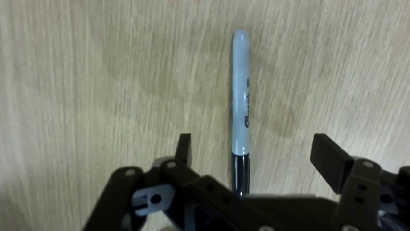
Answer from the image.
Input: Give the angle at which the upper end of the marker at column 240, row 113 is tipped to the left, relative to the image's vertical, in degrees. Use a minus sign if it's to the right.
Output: 0
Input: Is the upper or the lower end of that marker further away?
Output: The lower end.
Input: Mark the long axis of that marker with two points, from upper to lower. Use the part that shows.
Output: column 241, row 29 and column 240, row 195
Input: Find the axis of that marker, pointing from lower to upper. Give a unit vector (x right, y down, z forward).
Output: (-0.03, -0.96, -0.27)
